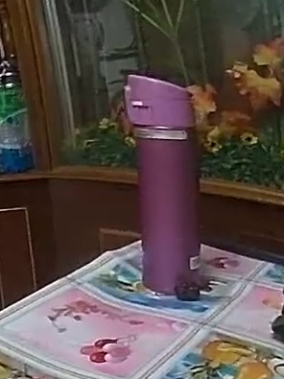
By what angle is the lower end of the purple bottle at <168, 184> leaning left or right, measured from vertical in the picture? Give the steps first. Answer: Ends: lower <173, 295>; upper <157, 74>
Result: 4° right.
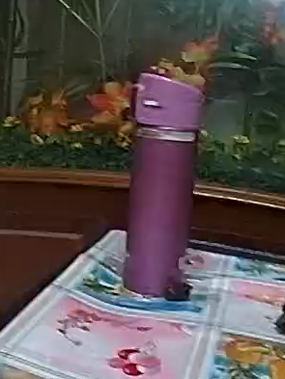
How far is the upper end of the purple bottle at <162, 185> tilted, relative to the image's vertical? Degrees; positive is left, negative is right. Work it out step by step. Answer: Ends: upper <174, 76>; lower <150, 295>
Result: -6
